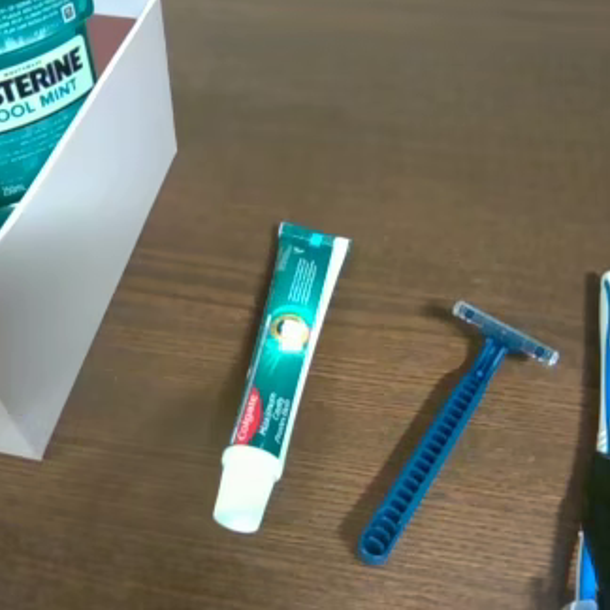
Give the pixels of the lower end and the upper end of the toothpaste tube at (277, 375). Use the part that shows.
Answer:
(239, 532) and (313, 229)
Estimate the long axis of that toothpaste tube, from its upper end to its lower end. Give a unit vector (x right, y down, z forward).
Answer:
x=-0.17, y=0.74, z=-0.65
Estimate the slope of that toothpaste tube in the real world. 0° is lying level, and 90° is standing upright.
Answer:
2°.
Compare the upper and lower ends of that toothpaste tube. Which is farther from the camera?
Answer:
Upper.
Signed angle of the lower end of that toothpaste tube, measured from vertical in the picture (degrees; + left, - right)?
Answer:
14
